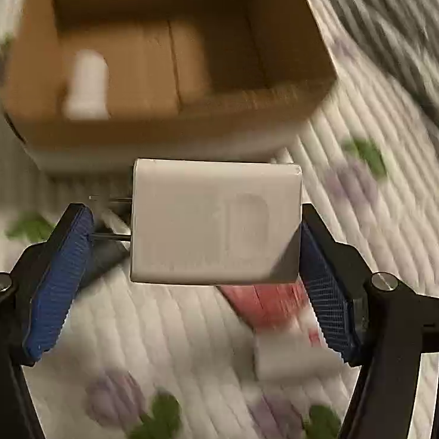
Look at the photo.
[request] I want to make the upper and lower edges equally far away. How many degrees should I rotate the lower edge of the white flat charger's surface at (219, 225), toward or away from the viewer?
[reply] turn it 3° toward the viewer
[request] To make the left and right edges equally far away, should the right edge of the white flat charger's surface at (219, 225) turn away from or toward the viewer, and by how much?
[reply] turn it 7° toward the viewer
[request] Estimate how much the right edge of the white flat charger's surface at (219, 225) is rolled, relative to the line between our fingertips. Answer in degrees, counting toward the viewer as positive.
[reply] -2
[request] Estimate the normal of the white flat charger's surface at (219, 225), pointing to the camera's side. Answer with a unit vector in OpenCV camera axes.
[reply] [0.12, 0.04, -0.99]
